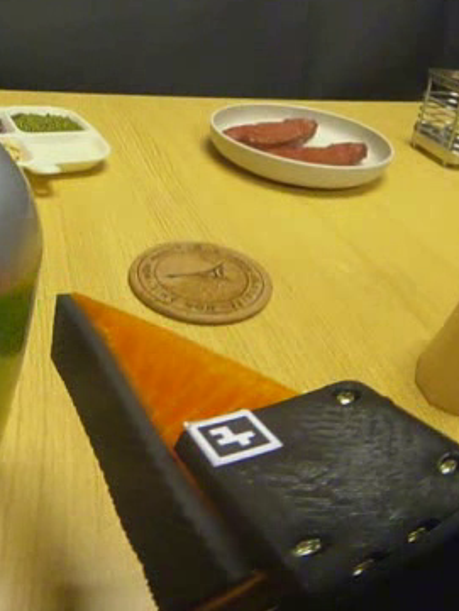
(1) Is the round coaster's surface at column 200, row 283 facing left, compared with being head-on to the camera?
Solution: No
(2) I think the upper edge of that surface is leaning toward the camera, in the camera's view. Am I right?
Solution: No
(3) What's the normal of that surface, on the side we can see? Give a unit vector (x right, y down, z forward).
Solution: [0.28, -0.74, -0.62]
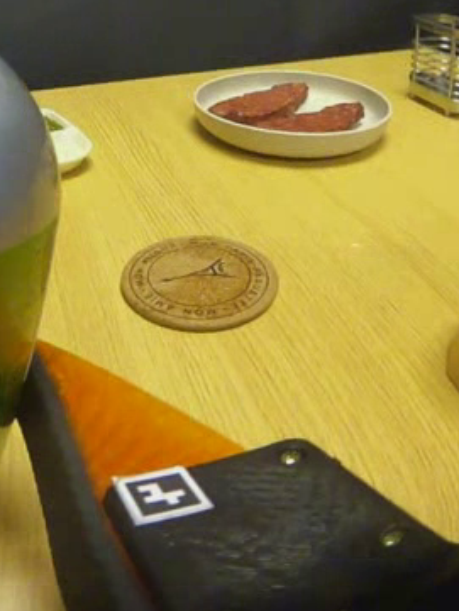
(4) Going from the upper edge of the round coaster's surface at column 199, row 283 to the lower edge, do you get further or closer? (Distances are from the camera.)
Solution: Closer
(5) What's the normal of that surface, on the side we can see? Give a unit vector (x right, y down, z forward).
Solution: [0.18, -0.74, -0.65]
